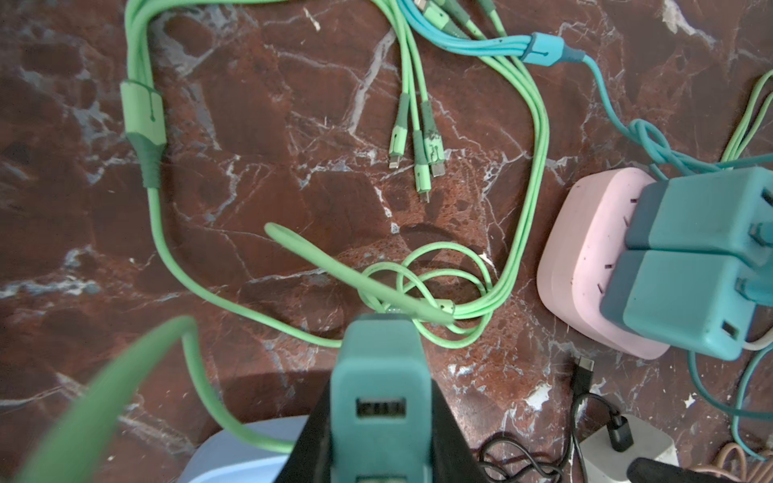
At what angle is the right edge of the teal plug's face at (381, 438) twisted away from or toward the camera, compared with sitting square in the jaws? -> 1 degree toward
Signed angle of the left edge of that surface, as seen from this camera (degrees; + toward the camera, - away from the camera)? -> -1
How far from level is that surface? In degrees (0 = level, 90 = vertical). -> 16 degrees
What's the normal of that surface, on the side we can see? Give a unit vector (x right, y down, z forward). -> (0.00, 0.06, -1.00)
